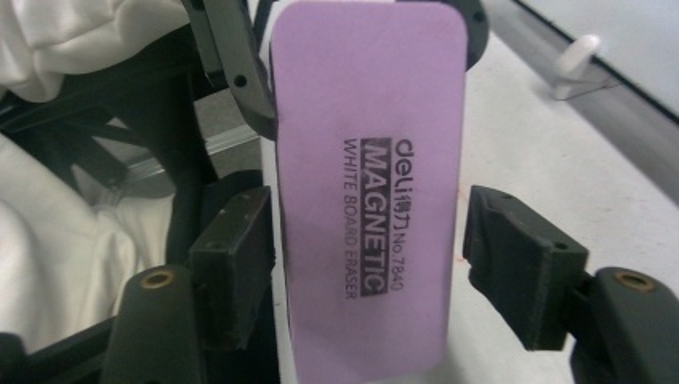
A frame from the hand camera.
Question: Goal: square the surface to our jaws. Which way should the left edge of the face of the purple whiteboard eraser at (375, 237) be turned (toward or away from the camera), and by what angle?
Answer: turn it 5° away from the camera

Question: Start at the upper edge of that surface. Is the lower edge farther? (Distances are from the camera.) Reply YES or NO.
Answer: YES

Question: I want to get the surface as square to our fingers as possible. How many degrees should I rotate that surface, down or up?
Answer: turn it 7° down

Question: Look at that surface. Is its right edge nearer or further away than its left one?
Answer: further away

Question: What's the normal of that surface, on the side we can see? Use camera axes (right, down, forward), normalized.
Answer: (0.09, 0.18, -0.98)

